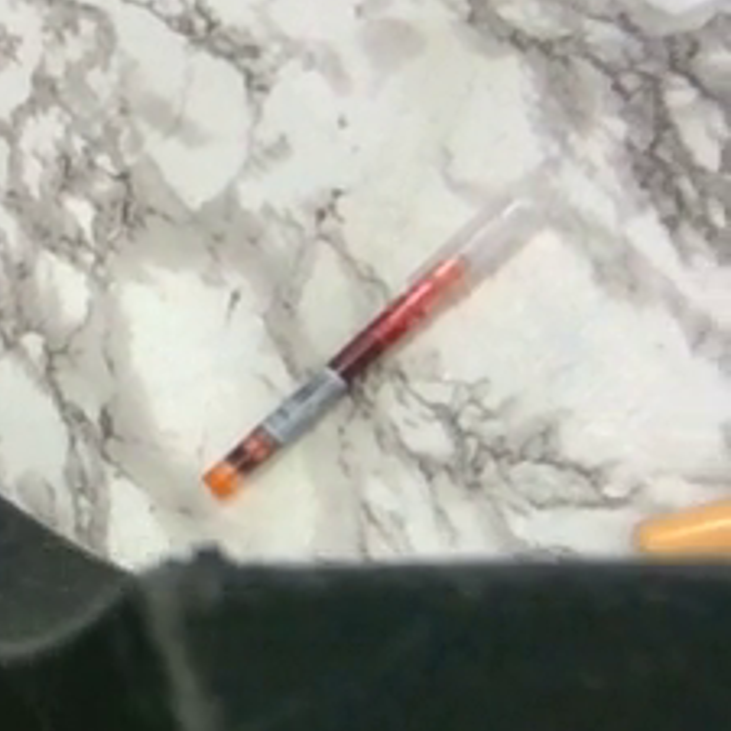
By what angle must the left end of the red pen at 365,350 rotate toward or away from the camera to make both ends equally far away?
turn it away from the camera by 9°
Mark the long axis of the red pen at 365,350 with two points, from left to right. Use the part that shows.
212,491 and 529,199
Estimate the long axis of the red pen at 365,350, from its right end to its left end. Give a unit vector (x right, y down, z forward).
[-0.69, 0.70, -0.15]
